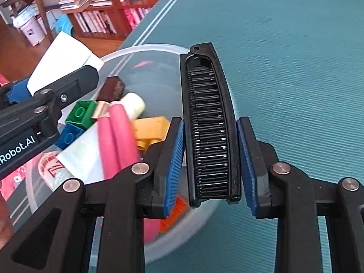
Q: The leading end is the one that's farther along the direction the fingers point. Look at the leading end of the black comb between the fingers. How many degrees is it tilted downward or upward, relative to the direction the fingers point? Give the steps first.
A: Ends: upper <197, 44>; lower <218, 205>
Axis, lower to upper (right, down, forward): [-0.06, -0.91, 0.40]
Fingers: [0.10, -0.54, 0.84]
Result: 34 degrees up.
